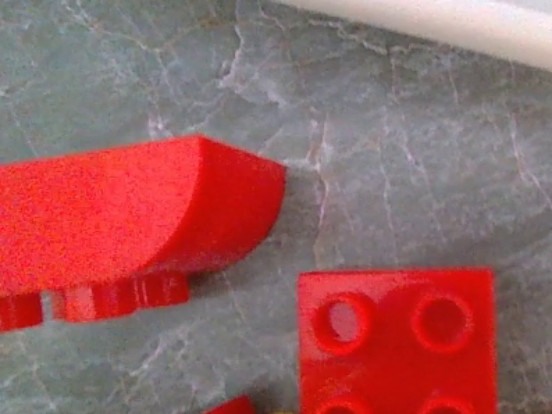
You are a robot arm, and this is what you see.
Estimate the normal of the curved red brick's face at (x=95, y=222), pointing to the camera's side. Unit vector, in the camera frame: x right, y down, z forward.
[-0.35, -0.02, -0.94]

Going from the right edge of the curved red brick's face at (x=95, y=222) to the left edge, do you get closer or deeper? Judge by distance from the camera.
deeper

